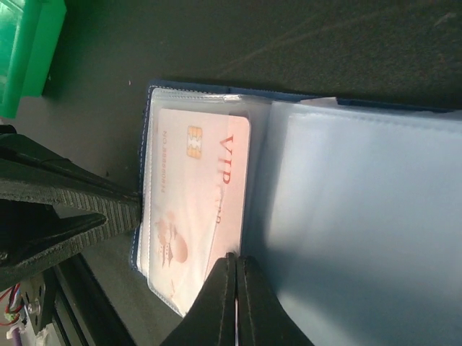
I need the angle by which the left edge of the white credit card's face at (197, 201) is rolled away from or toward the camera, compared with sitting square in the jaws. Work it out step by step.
Normal (right, down, forward): x=-0.70, y=0.05, z=-0.71
Line between the fingertips: x=1.00, y=-0.01, z=-0.01
Result: Away by 44°.
